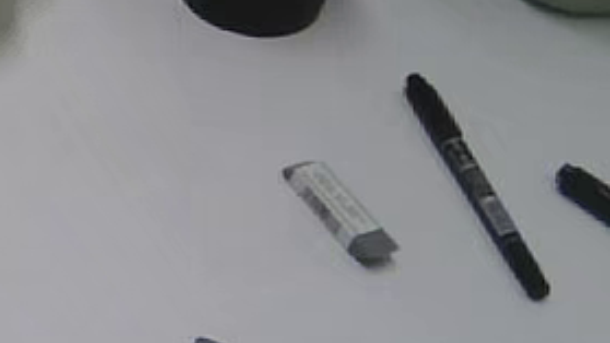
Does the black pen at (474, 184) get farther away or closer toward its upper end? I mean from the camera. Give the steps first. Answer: Ends: upper (408, 75); lower (543, 298)
Axis, lower to upper (right, down, forward): x=-0.32, y=-0.71, z=0.63
Result: Farther away.
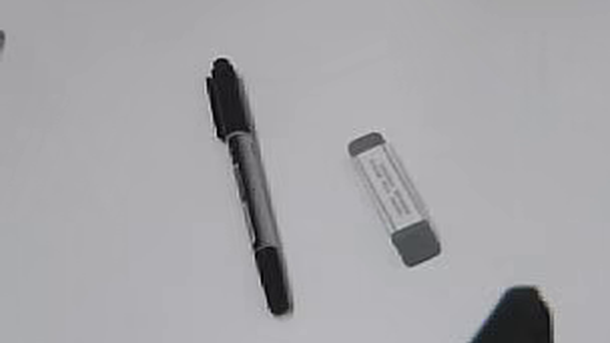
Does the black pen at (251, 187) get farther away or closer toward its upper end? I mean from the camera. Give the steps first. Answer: Ends: upper (219, 59); lower (283, 313)
Axis, lower to upper (right, down, forward): x=-0.21, y=-0.73, z=0.66
Result: Farther away.
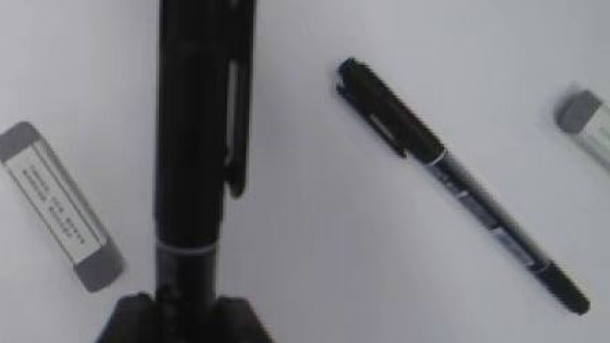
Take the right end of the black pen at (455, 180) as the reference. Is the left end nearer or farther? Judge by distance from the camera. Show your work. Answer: Ends: left (340, 66); right (587, 311)
Axis, right to left (right, down, forward): x=-0.68, y=-0.65, z=-0.33
Result: Nearer.
